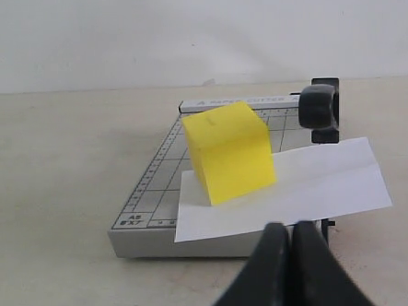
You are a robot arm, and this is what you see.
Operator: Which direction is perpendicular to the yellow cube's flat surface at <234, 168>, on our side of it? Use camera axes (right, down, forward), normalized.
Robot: x=0.26, y=0.49, z=-0.83
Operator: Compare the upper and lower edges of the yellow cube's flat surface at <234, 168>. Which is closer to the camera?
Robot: upper
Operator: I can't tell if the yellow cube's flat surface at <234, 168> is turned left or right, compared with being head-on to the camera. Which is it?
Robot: right
